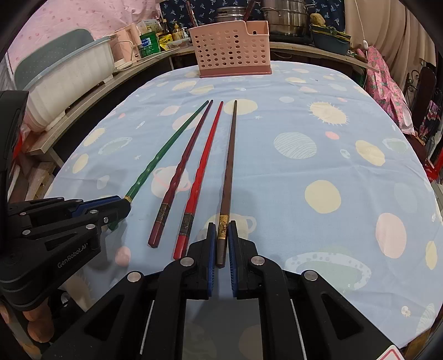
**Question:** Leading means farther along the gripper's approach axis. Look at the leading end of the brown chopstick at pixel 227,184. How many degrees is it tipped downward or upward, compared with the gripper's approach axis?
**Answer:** 39° upward.

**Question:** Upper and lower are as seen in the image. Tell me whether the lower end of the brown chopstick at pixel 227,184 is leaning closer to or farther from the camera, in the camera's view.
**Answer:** Closer to the camera.

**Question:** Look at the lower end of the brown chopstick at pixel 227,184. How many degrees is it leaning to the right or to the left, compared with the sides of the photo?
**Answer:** 6° to the left.

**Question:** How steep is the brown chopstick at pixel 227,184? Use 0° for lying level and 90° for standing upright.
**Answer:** 0°.

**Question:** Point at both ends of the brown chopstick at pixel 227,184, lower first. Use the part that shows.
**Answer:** 219,267 and 235,100

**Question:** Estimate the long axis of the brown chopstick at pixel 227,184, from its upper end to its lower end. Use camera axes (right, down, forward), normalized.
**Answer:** (-0.10, 0.78, -0.62)

